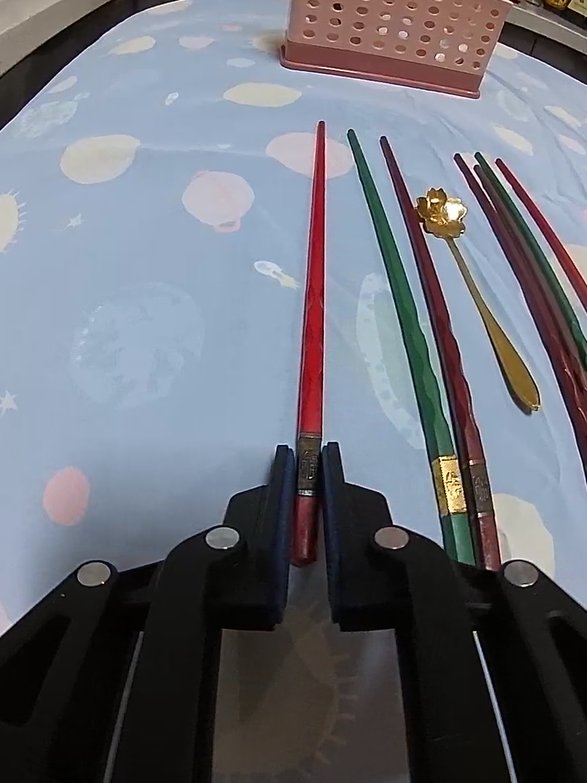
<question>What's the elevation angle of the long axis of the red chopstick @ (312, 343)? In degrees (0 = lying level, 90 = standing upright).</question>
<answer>1 degree</answer>
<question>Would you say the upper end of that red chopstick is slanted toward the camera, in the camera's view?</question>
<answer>no</answer>
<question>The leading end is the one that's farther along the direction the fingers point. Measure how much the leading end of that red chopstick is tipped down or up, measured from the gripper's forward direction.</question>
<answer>up by 41 degrees</answer>
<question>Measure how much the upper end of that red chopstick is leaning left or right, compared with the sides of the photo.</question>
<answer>right by 2 degrees</answer>
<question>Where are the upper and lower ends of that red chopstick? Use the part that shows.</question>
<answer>(321, 121) and (302, 565)</answer>
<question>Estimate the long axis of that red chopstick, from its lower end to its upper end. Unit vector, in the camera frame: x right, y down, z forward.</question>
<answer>[0.06, -0.89, 0.46]</answer>
